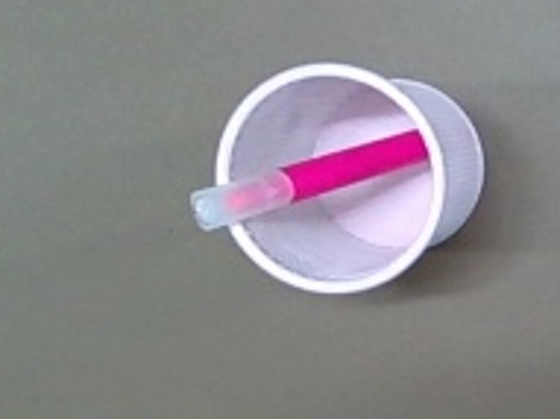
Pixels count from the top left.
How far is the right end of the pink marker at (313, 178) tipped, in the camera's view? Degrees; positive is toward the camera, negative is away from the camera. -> -32
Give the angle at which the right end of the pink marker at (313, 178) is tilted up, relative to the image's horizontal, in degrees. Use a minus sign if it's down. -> 17
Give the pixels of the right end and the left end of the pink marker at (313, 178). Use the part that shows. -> (426, 143) and (195, 214)
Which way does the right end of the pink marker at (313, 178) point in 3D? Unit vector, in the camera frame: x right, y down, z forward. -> x=0.82, y=-0.29, z=0.49
